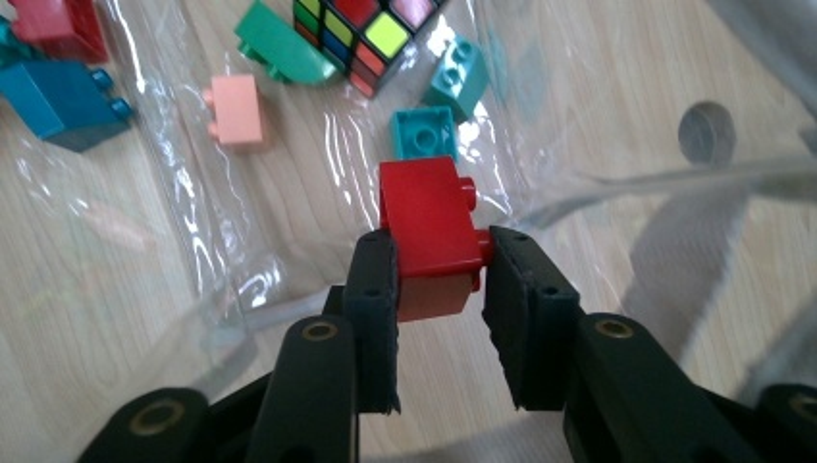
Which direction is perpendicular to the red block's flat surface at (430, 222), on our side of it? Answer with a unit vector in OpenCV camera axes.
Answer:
x=0.00, y=-0.48, z=-0.88
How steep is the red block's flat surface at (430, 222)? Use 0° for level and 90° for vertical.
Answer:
33 degrees.
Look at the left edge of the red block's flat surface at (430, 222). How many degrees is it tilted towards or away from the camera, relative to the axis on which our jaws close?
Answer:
0 degrees.
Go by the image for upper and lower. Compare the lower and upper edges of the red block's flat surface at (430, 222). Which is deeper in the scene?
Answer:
Upper.
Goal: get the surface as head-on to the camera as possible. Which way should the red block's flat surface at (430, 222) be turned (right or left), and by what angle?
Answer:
Turn it left by 3 degrees.
